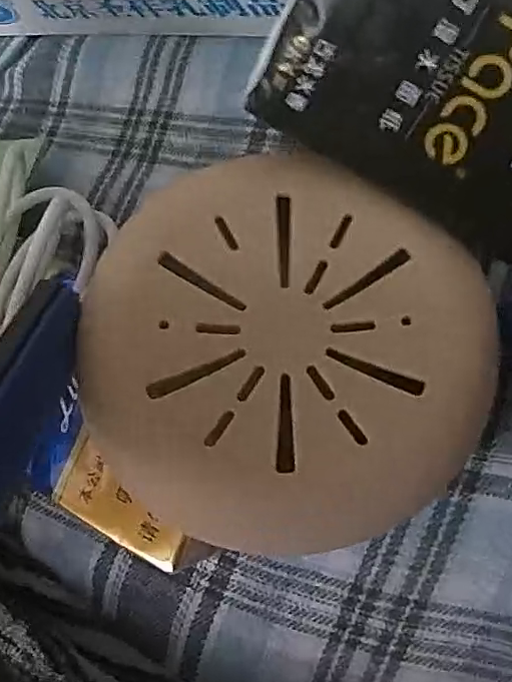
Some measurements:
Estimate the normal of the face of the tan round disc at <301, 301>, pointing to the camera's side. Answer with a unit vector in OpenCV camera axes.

x=-0.09, y=-0.32, z=-0.94

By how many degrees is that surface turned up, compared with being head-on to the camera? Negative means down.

22

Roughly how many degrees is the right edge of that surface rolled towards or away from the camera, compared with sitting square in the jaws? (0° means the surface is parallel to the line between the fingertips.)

3° towards

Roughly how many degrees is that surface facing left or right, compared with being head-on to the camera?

2° left

